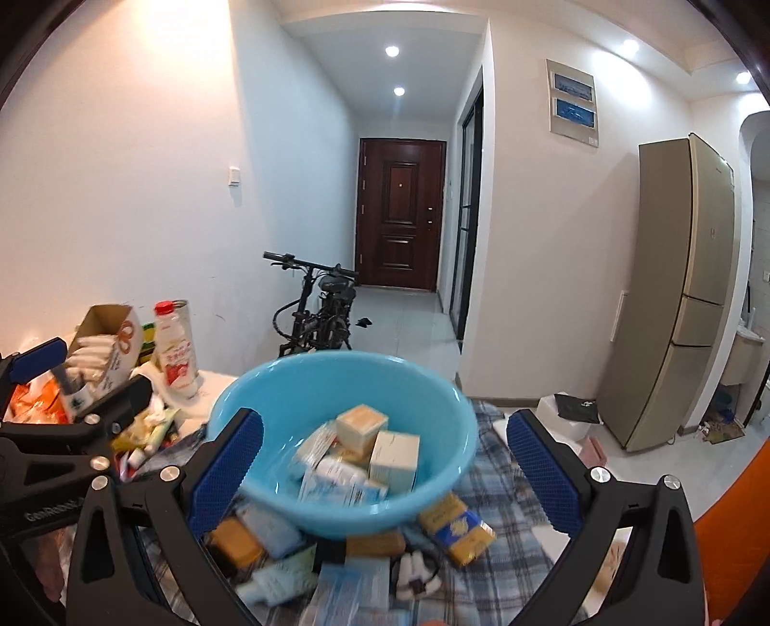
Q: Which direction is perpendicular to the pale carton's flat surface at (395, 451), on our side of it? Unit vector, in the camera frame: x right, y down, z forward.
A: x=0.07, y=-0.96, z=-0.28
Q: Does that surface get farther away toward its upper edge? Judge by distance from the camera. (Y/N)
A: Y
